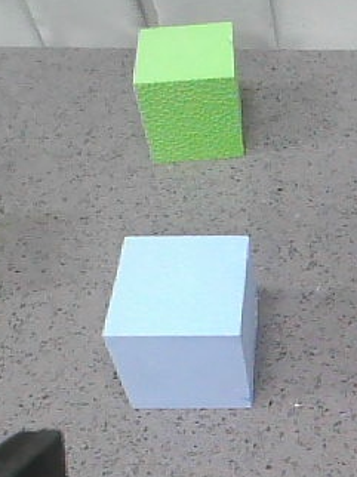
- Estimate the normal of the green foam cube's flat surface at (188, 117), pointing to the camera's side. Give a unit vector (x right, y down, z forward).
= (-0.02, 0.72, -0.70)
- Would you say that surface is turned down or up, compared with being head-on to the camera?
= down
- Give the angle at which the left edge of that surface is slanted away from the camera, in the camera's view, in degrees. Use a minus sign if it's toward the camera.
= 1
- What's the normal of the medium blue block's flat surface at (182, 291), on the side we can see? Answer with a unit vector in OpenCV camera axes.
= (-0.15, -0.70, -0.70)
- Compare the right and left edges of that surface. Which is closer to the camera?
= the right edge
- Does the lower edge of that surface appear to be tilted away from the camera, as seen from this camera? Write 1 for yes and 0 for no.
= 0
